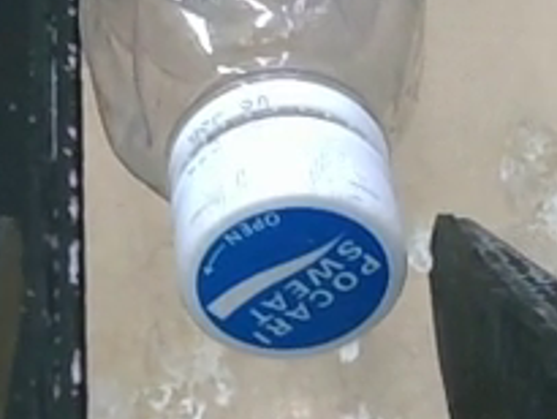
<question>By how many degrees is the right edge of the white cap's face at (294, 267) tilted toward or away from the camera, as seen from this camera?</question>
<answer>4° away</answer>
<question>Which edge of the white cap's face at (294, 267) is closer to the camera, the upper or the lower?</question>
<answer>Upper</answer>
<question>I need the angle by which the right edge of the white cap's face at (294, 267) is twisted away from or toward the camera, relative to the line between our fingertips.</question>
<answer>0°</answer>
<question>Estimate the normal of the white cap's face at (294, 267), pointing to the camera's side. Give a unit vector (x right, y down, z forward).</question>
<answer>(0.04, 0.62, -0.79)</answer>
